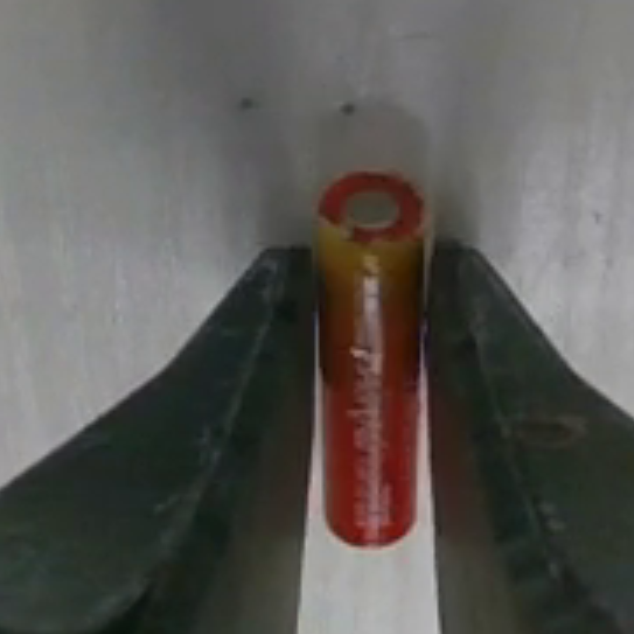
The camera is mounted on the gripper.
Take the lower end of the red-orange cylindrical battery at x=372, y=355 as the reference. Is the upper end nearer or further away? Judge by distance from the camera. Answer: Nearer.
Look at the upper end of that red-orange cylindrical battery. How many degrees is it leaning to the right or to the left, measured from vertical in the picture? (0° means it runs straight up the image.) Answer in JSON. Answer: {"direction": "none", "degrees": 0}
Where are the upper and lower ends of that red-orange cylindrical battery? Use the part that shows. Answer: x=374, y=173 and x=371, y=544
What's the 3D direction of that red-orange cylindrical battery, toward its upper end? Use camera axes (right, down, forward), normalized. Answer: [-0.02, -0.79, -0.61]
